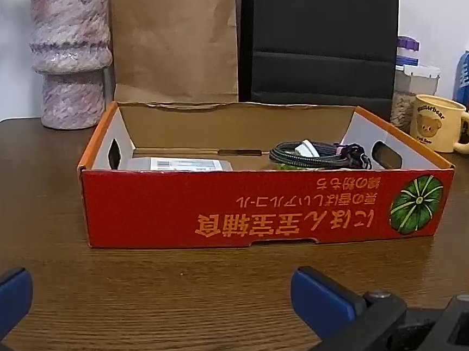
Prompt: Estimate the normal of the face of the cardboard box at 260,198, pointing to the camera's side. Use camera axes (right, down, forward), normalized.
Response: [0.16, 0.45, -0.88]

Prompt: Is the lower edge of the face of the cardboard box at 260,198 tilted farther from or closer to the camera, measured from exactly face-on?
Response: farther

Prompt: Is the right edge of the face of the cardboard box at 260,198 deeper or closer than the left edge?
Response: deeper

